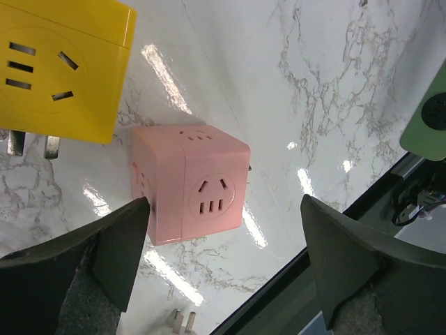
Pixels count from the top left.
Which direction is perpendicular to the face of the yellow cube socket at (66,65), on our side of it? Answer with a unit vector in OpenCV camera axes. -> [0.51, 0.35, -0.79]
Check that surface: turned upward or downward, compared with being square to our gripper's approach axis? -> up
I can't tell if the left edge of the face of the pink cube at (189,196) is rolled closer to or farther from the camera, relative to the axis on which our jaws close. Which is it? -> closer
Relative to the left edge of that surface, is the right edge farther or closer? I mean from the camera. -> farther
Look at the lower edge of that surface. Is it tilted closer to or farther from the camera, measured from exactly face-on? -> farther
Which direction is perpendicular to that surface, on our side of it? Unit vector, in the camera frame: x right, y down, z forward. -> [0.46, 0.35, -0.81]
